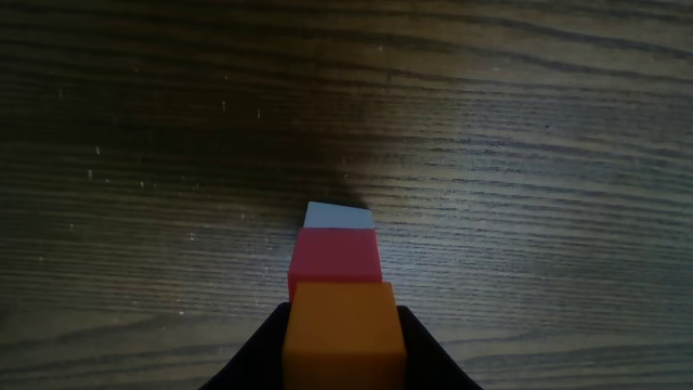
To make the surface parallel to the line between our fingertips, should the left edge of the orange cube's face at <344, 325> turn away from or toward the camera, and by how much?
Turn it toward the camera by 3 degrees.
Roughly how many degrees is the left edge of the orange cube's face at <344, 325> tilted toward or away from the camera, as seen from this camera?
Away from the camera by 1 degree.
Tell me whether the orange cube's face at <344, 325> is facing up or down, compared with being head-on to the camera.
Up.
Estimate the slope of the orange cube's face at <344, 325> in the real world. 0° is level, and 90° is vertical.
84 degrees.
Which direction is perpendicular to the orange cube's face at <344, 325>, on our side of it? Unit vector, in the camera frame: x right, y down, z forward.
[-0.02, -0.89, -0.46]
